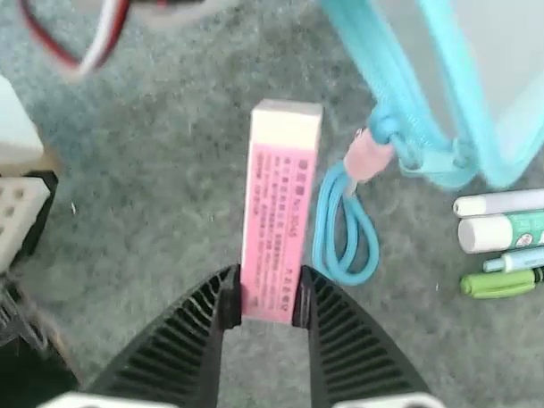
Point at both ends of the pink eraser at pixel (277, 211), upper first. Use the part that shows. (287, 101) and (267, 322)
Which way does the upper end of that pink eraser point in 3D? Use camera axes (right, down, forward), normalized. x=0.08, y=-0.90, z=-0.43
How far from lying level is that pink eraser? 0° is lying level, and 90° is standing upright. 24 degrees
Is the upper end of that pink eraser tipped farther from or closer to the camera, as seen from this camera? closer
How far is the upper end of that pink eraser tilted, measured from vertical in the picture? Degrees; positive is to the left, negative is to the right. -5
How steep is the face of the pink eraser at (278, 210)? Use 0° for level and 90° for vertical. 25 degrees
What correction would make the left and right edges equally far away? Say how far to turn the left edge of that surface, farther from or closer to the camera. turn it closer to the camera by 7 degrees
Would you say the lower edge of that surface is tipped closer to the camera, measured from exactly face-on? no
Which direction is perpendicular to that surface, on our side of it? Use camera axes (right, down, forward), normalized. x=-0.13, y=0.42, z=-0.90
